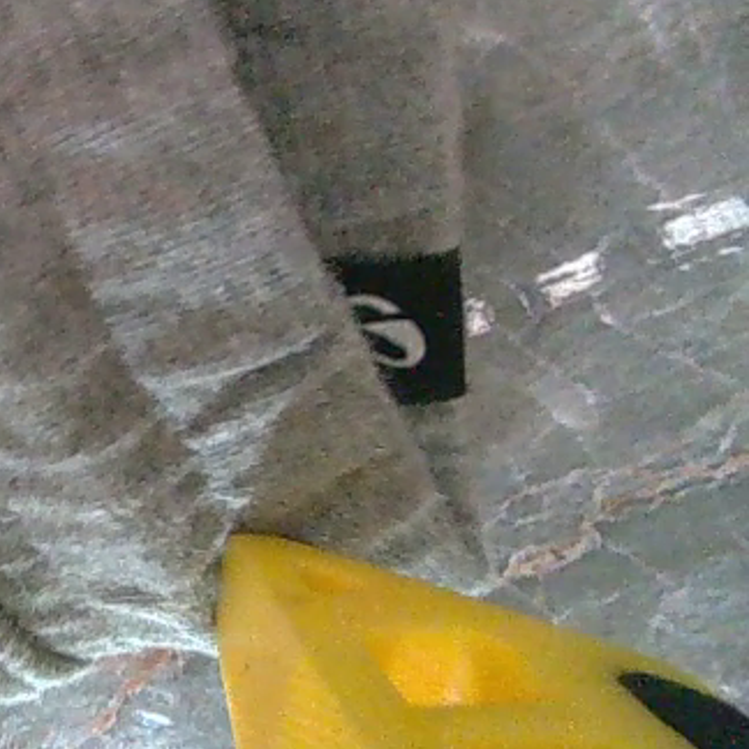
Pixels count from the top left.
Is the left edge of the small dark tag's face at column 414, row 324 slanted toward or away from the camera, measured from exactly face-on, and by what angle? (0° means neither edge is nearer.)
Toward the camera by 14°.
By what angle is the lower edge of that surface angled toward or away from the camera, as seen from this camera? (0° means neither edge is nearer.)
Away from the camera by 26°.
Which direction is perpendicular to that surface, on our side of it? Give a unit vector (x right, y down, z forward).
[0.18, 0.47, -0.86]
